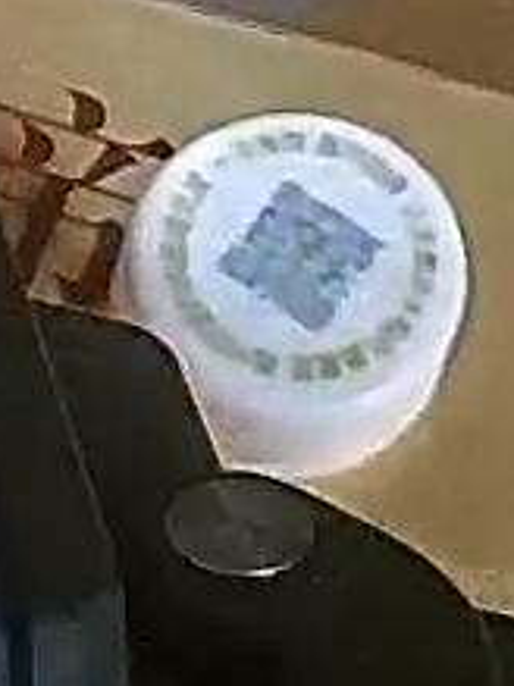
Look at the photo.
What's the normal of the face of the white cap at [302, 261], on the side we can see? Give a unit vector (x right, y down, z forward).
(0.13, -0.39, -0.91)
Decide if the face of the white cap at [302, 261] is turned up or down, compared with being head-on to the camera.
up
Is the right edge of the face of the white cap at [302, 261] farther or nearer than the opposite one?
farther
